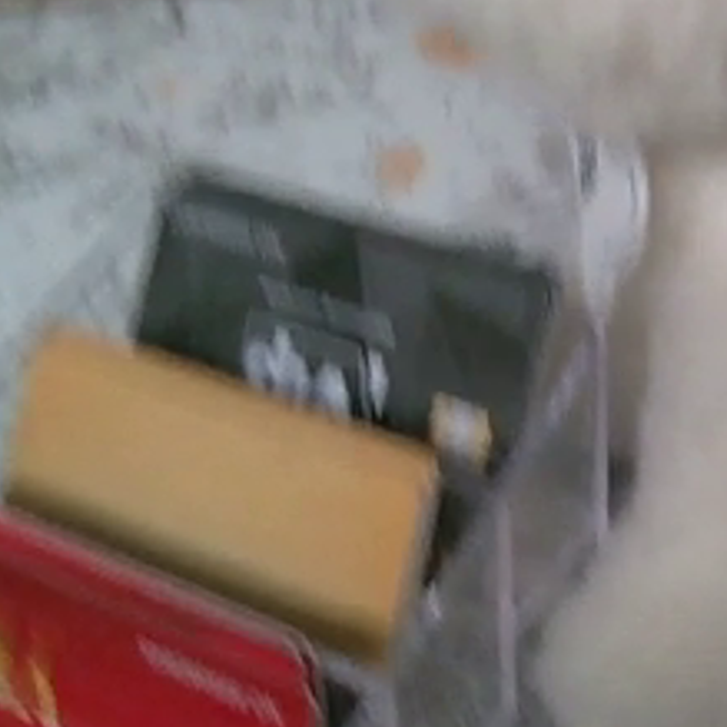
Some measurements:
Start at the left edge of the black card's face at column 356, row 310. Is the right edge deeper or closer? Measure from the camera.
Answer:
Closer
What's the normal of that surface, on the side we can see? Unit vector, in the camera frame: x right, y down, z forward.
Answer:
[-0.57, -0.13, -0.81]
